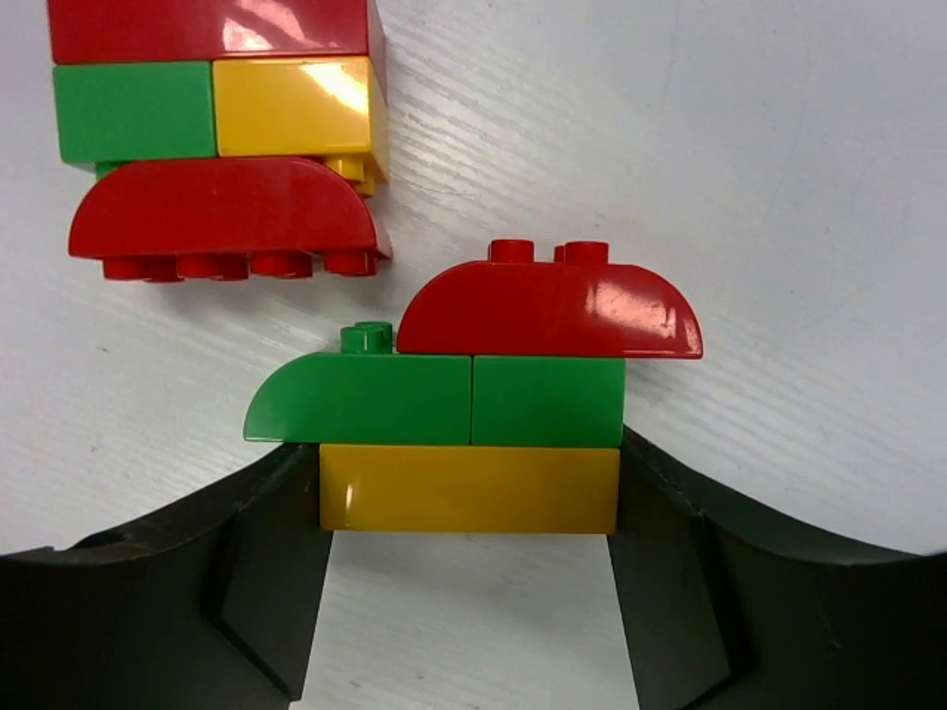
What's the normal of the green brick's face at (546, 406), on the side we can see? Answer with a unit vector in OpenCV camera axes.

[0.00, 0.12, -0.99]

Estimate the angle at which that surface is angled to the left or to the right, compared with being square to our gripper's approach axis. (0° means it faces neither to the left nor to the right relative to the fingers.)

1° right

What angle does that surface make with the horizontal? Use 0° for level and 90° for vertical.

3°

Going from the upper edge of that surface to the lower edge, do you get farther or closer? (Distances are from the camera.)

farther

